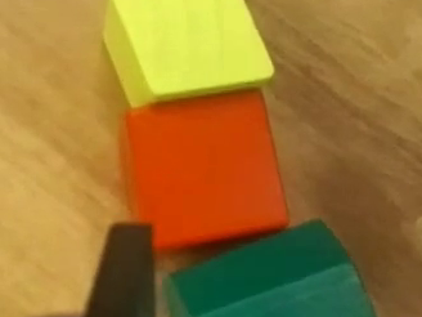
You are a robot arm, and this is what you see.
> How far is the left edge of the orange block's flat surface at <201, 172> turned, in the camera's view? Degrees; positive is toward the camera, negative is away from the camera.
6
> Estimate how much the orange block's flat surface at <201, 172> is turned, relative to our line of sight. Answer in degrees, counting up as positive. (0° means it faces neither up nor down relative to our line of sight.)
11
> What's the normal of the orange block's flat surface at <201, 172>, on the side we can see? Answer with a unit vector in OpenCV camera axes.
(0.11, -0.20, -0.97)
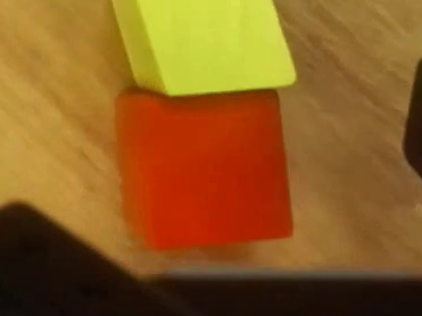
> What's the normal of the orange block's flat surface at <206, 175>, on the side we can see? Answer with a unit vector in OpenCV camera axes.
(0.21, 0.12, -0.97)
